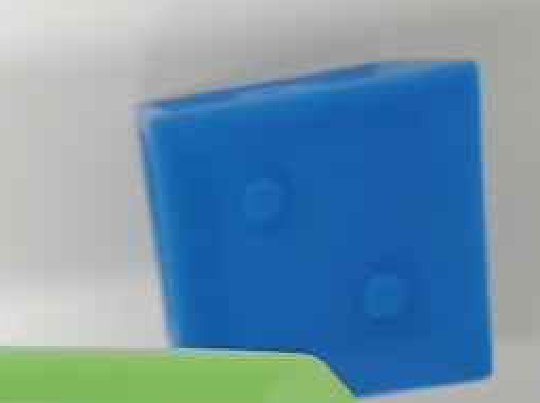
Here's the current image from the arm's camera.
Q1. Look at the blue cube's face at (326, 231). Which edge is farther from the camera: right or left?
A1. right

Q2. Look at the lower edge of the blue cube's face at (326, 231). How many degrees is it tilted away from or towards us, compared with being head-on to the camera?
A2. away by 5 degrees

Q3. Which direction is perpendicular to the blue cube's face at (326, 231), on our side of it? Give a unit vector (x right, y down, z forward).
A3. (0.16, 0.05, -0.99)

